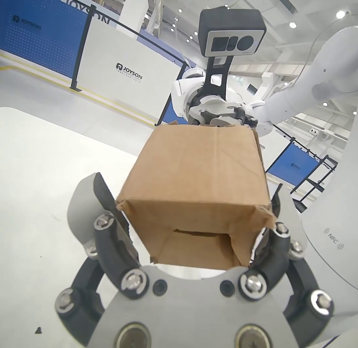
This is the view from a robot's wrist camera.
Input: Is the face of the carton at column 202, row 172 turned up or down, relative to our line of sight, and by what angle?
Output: 42° up.
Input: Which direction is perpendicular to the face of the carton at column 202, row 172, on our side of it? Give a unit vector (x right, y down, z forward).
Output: x=-0.09, y=-0.66, z=-0.75
